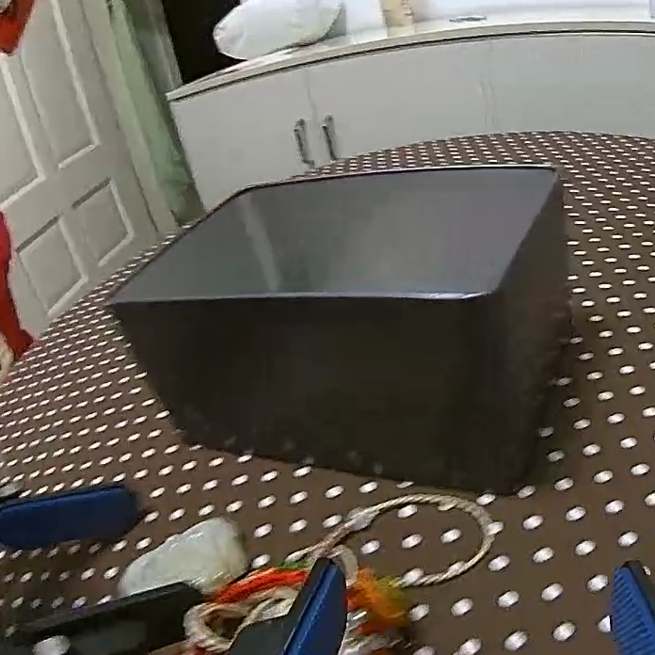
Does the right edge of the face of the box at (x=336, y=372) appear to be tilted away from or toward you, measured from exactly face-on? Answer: Toward.
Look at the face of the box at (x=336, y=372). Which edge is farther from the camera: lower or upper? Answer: The lower edge.
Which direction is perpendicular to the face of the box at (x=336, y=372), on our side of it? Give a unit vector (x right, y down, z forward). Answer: (-0.46, 0.57, -0.68)
